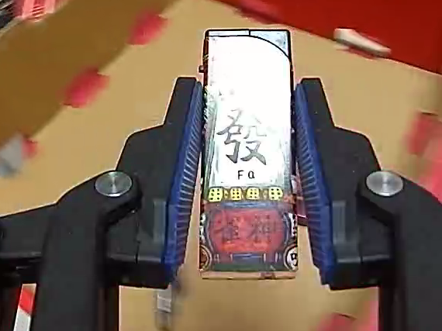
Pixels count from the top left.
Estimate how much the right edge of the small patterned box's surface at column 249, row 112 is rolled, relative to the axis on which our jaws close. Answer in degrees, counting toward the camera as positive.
2
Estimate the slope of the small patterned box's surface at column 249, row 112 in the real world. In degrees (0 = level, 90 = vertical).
16 degrees.
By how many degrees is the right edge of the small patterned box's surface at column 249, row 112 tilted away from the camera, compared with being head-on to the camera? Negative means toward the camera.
-1
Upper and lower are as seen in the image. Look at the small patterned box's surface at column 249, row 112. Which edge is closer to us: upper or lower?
The lower edge.
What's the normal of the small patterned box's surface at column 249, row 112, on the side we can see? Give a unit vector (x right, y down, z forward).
(-0.08, -0.26, -0.96)
